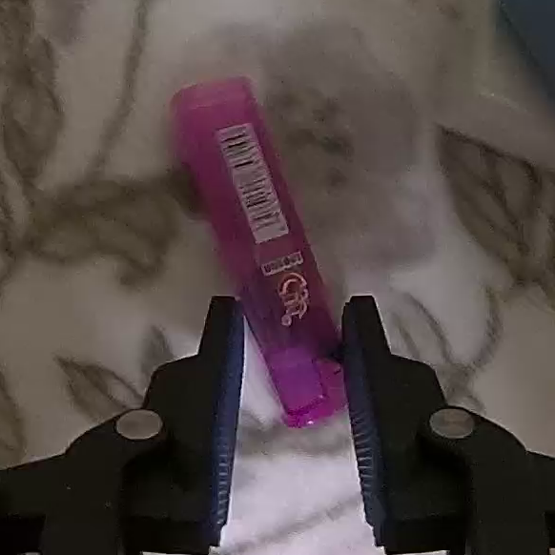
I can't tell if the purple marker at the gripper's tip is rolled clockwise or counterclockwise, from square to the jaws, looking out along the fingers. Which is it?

Counterclockwise.

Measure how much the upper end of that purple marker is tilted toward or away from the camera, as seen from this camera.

Toward by 3°.

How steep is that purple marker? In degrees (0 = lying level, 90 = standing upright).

4°.

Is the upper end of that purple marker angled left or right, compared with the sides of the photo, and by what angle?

Left by 19°.

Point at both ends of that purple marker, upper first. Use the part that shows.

(211,79) and (326,421)

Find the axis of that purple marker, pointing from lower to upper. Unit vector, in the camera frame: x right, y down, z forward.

(-0.32, -0.94, -0.09)

